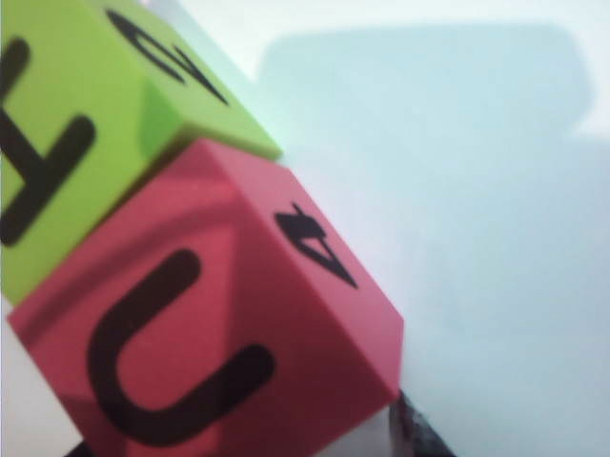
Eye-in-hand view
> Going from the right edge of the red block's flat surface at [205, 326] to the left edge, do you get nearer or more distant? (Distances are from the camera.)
More distant
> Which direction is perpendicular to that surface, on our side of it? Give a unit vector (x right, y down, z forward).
x=-0.16, y=0.02, z=-0.99
